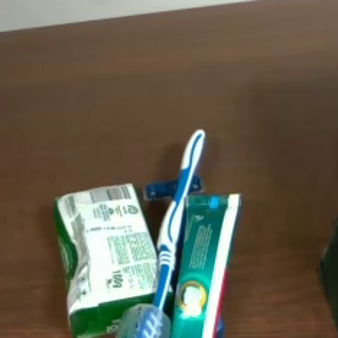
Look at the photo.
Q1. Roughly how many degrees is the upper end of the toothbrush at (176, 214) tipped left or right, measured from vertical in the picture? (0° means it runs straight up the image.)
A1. right by 14°

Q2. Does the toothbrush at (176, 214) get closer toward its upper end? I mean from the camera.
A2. no

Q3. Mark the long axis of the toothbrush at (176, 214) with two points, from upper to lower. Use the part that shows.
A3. (196, 129) and (153, 307)

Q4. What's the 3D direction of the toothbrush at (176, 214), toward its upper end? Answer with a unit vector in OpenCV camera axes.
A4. [0.19, -0.64, 0.75]

